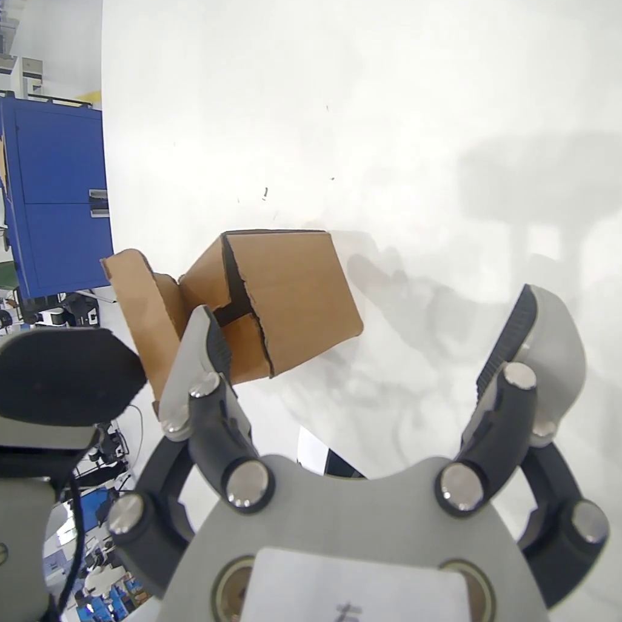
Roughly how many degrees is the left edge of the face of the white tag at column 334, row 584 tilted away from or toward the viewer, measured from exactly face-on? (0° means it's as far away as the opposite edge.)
away from the viewer by 3°

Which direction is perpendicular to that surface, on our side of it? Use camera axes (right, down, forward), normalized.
(-0.09, -0.70, -0.71)

